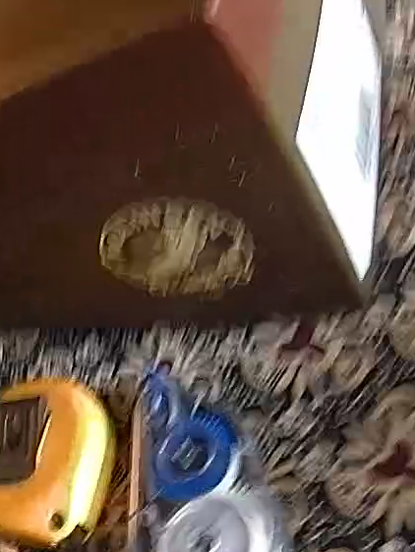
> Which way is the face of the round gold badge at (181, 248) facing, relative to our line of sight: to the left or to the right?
To the left
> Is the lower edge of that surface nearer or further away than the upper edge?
Further away
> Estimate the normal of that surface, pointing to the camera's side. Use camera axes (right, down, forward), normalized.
x=-0.10, y=0.85, z=-0.53
